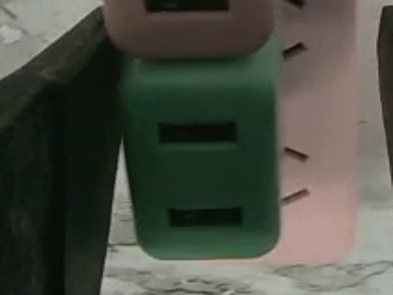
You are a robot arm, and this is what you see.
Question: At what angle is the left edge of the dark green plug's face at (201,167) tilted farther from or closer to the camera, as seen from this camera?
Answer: farther from the camera by 5°

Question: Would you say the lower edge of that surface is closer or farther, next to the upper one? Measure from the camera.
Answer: farther

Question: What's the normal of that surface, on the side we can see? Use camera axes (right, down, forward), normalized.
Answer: x=-0.07, y=0.64, z=-0.77

